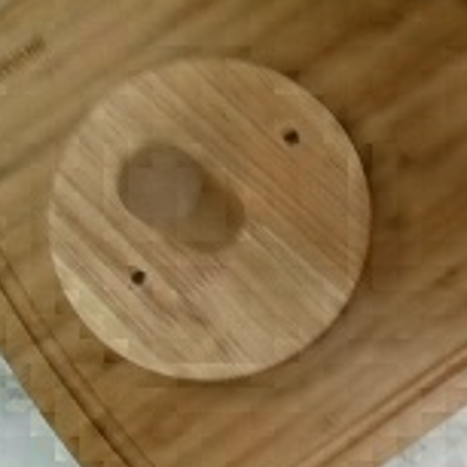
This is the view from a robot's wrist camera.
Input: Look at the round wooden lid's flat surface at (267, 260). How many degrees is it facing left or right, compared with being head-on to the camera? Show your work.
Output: Normal (right, down, forward): x=-0.24, y=-0.16, z=-0.96
Result: Left by 12°
